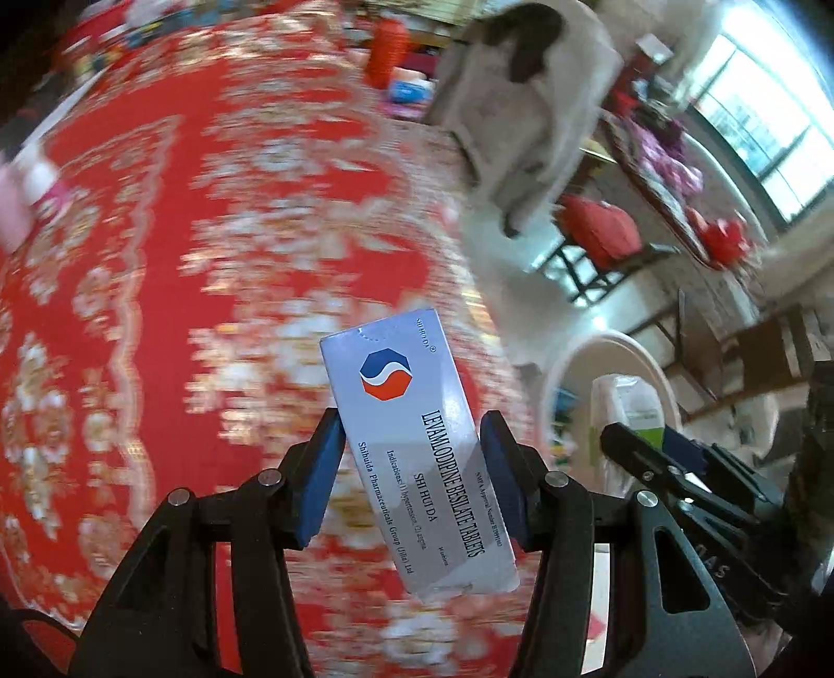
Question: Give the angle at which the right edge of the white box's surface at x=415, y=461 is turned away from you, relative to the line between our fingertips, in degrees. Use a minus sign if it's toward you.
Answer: 1

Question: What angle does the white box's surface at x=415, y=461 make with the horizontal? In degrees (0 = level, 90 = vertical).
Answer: 17°

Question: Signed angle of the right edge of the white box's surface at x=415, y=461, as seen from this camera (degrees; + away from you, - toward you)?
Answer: 2

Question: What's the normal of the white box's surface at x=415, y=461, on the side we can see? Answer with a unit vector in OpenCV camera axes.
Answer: (0.04, -0.22, -0.98)

